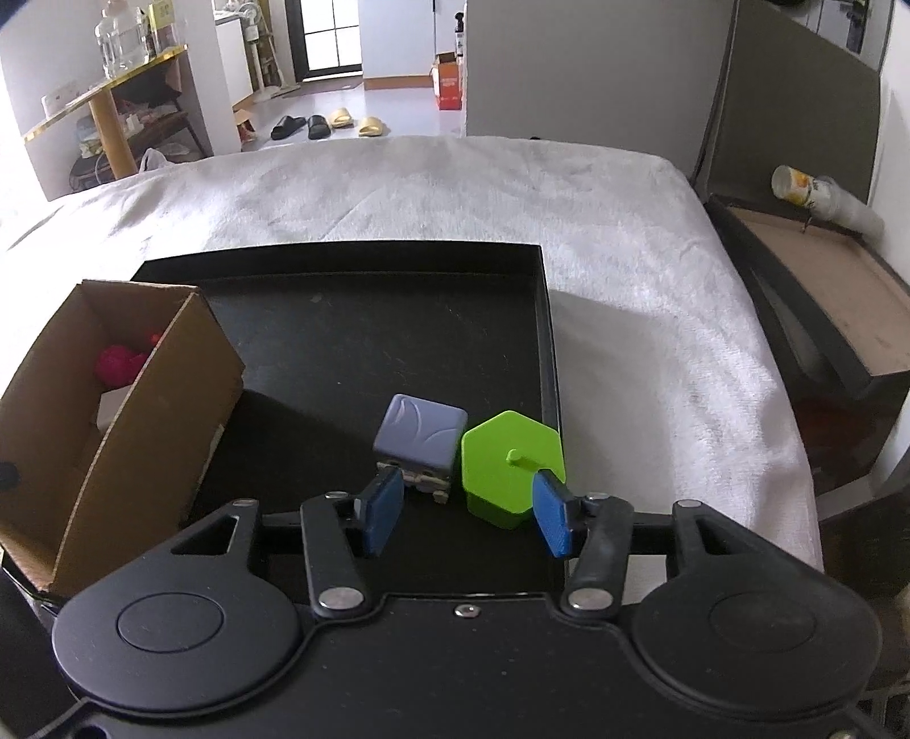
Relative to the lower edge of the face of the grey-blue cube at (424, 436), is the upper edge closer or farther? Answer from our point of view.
Farther

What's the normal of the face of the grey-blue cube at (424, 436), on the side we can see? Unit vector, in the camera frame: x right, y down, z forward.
(0.01, -0.56, -0.83)

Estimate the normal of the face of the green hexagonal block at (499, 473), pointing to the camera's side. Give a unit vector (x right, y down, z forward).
(-0.04, -0.57, -0.82)

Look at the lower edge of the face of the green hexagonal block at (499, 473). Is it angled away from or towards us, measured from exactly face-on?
Towards

